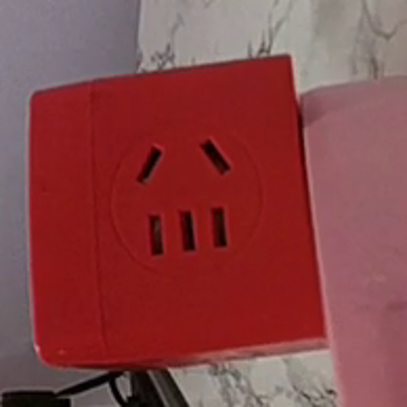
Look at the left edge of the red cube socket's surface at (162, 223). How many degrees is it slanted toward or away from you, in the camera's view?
Away by 14 degrees.

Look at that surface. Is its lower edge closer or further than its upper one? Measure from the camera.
Closer.

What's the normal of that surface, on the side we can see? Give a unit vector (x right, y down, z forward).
x=-0.18, y=-0.25, z=-0.95

